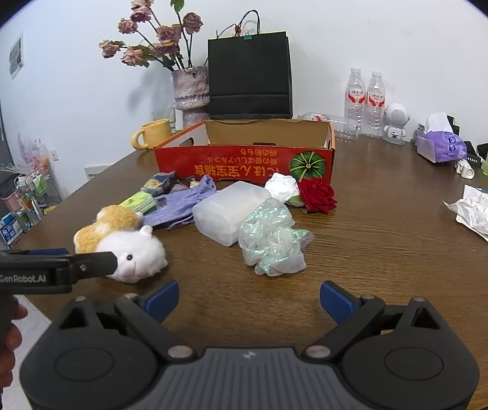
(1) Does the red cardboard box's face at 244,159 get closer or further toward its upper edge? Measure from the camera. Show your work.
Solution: Normal (right, down, forward): x=-0.29, y=0.56, z=-0.78
Result: closer
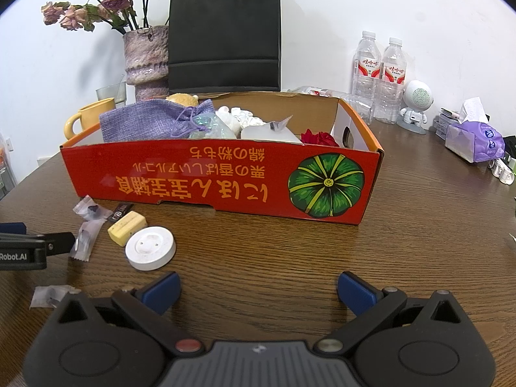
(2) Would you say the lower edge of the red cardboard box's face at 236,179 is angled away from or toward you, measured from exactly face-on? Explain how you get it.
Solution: Normal (right, down, forward): x=-0.17, y=0.58, z=-0.80
Result: away from me
